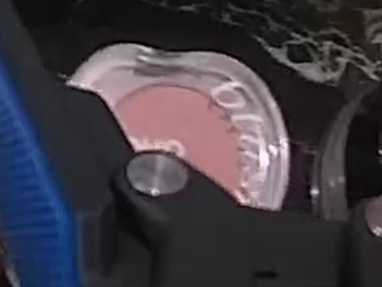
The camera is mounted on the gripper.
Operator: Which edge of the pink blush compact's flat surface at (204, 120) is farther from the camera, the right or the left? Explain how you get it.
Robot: Normal (right, down, forward): [0.46, -0.31, -0.83]
Result: Right
